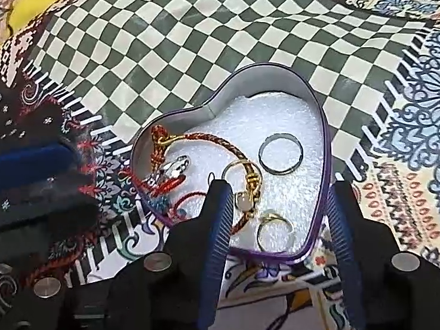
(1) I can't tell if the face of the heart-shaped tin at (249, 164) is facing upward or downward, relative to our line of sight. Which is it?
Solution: Up
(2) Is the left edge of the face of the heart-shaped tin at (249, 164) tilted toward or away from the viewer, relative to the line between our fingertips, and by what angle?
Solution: Away by 5°
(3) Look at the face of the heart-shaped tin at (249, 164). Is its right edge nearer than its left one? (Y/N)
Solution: Y
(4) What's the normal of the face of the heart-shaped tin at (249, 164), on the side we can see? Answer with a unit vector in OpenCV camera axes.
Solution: (-0.22, -0.43, -0.88)
